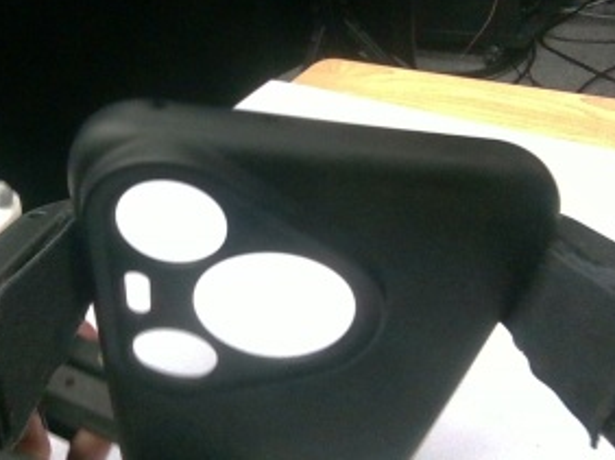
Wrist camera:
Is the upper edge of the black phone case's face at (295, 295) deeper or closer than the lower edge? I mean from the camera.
closer

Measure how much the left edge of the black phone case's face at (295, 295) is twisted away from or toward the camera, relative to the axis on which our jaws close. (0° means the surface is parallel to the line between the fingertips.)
2° away

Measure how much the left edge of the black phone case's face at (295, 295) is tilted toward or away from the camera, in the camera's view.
5° toward

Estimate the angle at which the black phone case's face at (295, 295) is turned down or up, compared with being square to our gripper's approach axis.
8° down

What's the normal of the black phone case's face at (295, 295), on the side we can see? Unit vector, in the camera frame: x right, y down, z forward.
x=0.10, y=0.49, z=-0.87

